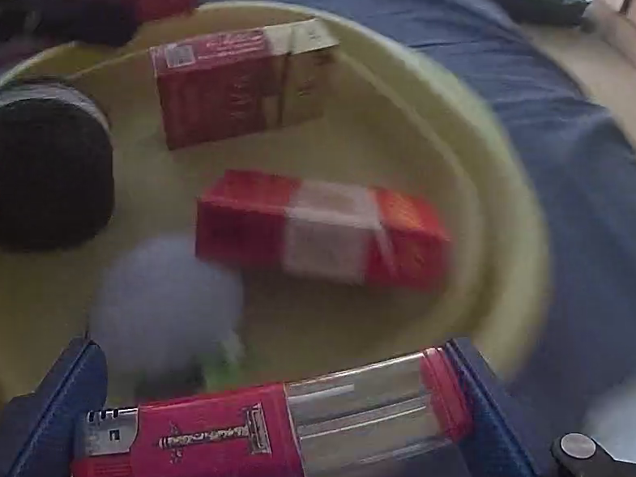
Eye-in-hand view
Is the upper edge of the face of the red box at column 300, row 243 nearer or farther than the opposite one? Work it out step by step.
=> Normal (right, down, forward): (0.00, 0.42, -0.91)
Result: nearer
